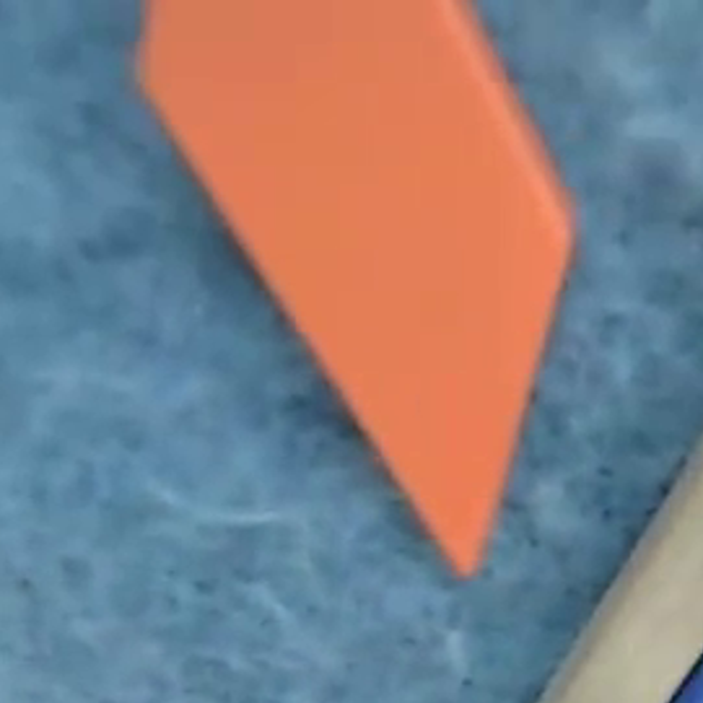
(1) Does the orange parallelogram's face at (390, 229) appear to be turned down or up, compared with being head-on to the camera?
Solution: Down.
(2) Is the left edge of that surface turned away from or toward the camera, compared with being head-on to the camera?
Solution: Away.
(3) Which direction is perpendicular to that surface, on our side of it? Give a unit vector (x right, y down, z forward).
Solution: [-0.26, 0.30, -0.92]
